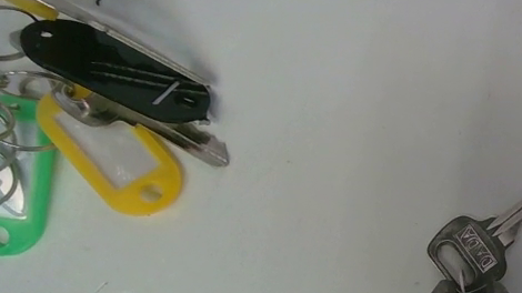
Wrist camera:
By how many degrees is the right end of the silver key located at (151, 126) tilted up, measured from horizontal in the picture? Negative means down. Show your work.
Ends: right (232, 152); left (52, 94)
Result: -18
